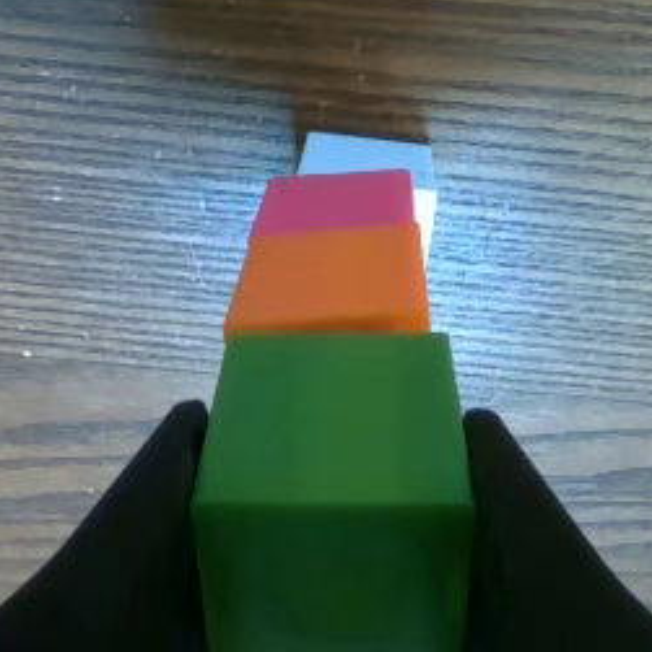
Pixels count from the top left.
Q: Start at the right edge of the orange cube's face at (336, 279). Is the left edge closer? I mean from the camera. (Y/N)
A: N
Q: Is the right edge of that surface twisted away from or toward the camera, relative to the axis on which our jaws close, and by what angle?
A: toward by 5°
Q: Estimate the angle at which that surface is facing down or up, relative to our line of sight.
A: up by 60°
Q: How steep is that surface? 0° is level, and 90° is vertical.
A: 87°
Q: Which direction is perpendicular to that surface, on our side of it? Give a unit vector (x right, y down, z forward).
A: x=-0.08, y=-0.84, z=-0.54
